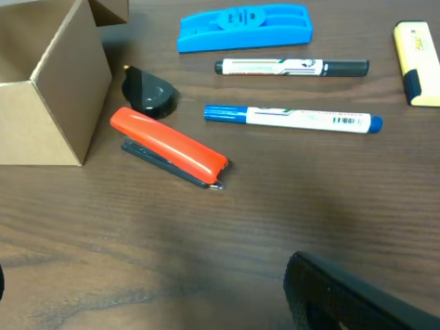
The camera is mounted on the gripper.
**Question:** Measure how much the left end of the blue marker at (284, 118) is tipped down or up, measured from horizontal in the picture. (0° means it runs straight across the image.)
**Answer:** 4° up

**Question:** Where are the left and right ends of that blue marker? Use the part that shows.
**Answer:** (204, 112) and (382, 125)

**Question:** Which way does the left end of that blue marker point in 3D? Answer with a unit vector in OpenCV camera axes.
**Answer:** [-0.98, -0.13, 0.11]

